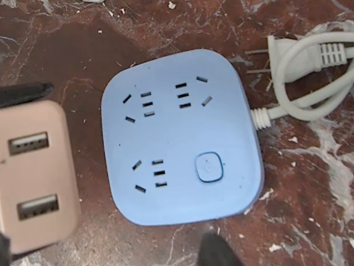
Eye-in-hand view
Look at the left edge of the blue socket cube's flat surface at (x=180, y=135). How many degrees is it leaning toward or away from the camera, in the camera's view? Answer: Away by 14 deg.
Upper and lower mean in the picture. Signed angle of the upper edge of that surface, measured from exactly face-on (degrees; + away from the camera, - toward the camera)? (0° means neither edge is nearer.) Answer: 6
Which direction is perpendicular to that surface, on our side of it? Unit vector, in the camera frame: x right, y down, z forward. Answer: (-0.25, -0.11, -0.96)
